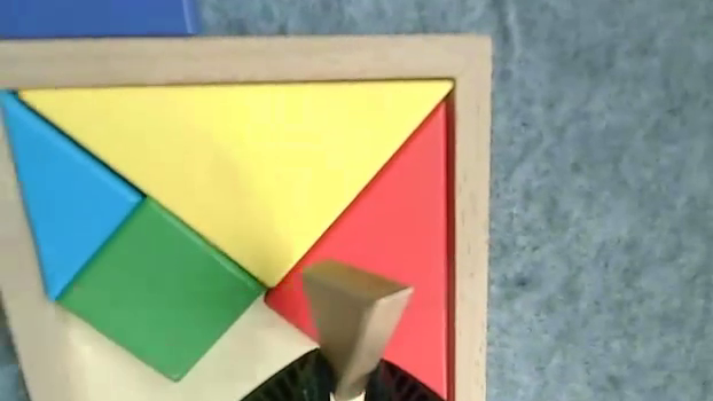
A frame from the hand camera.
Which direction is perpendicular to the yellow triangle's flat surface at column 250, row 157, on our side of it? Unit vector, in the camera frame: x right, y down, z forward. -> [0.15, 0.13, -0.98]
